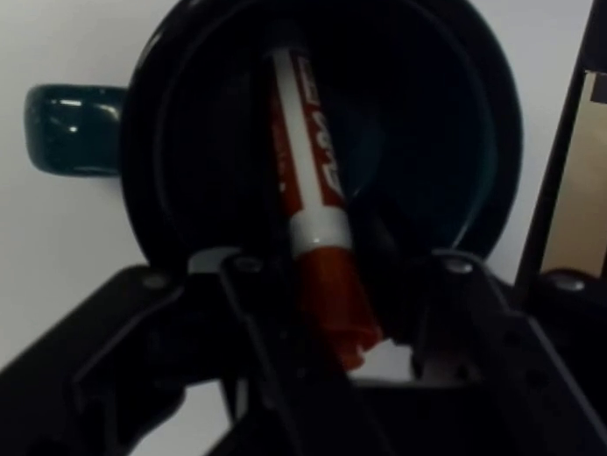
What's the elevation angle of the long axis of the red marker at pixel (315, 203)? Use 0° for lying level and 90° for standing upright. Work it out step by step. Ends: upper (284, 44); lower (348, 369)
Axis, lower to upper (right, down, forward): [-0.14, -0.84, 0.53]
Up: [0.20, 0.22, -0.96]
Result: 46°.
